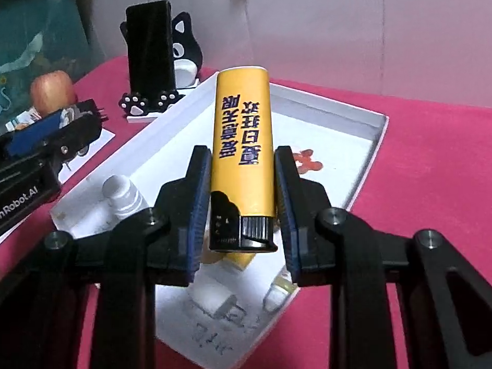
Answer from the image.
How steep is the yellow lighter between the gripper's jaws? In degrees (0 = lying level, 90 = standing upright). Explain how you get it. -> Ends: upper (243,66); lower (239,252)
Axis, lower to upper (right, down, forward): x=0.01, y=-0.92, z=0.38
Up: x=-0.16, y=-0.61, z=-0.78
Result: 15 degrees
